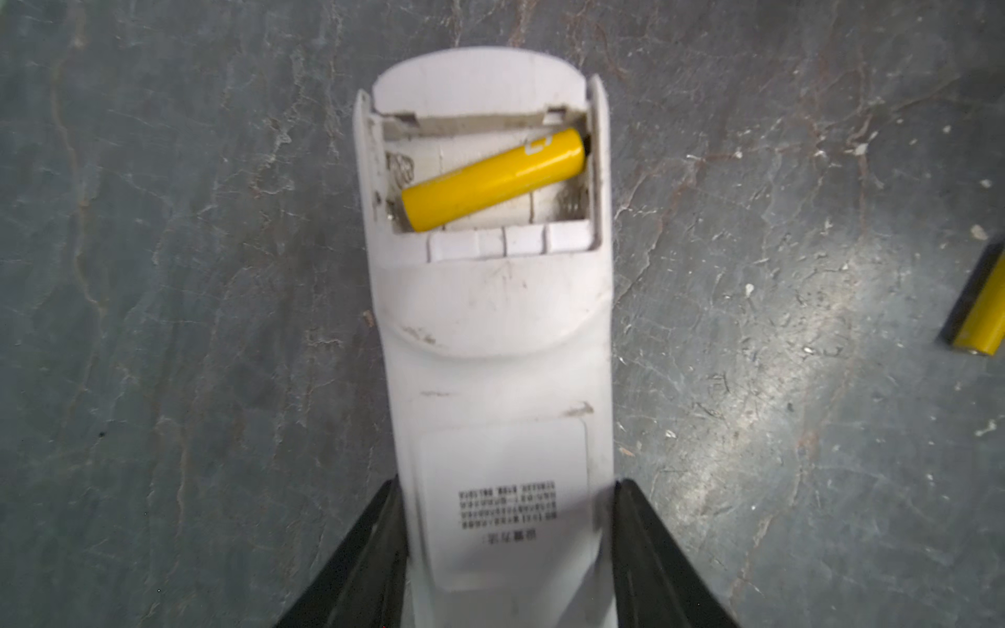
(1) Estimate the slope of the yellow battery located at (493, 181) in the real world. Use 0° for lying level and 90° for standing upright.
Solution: 8 degrees
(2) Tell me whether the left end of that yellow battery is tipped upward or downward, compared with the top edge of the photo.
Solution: Down
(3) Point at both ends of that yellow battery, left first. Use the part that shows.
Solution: (406, 216) and (584, 145)
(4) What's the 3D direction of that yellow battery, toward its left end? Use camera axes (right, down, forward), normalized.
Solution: x=-0.94, y=0.35, z=0.03
